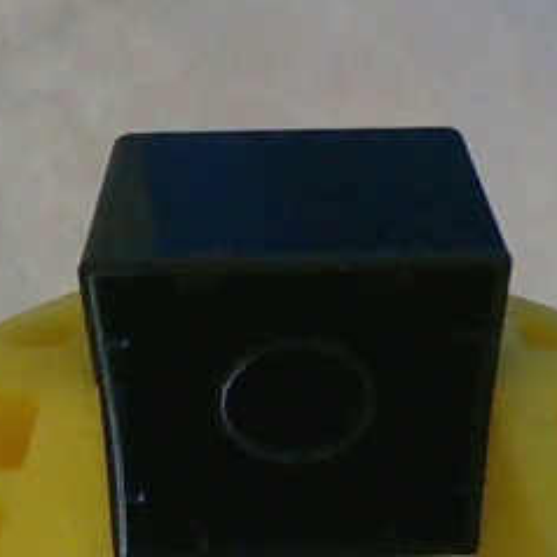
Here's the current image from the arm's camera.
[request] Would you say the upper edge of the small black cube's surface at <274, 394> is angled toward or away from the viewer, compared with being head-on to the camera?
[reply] toward
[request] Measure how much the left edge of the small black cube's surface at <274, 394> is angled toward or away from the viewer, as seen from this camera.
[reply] toward by 1 deg
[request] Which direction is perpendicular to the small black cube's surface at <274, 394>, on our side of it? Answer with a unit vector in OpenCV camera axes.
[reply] x=0.01, y=0.53, z=-0.85
